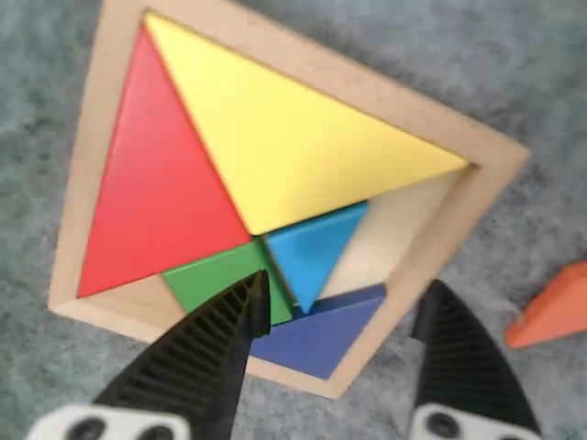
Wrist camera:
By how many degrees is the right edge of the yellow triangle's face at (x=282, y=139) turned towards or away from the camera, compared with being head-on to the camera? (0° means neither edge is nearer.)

3° towards the camera

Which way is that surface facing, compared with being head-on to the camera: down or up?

down

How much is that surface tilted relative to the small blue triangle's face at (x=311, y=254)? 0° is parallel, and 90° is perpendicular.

3°

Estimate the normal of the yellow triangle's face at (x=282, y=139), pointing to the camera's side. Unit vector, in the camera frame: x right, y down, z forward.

[-0.03, 0.50, -0.87]

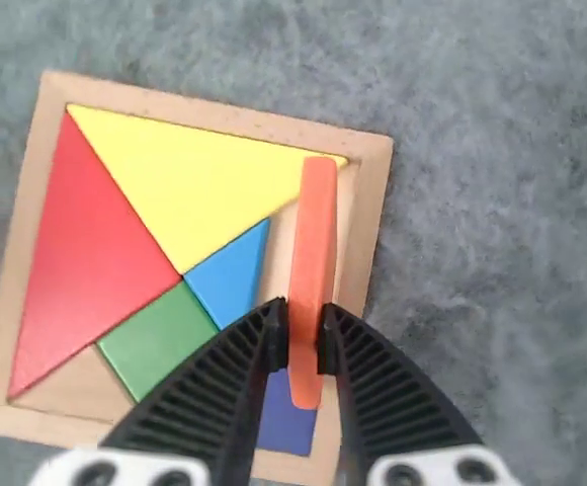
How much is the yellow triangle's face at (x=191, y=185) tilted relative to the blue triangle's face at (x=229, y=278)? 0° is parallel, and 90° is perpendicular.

1°

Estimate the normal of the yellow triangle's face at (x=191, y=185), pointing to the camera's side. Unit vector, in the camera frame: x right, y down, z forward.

[-0.04, -0.05, -1.00]

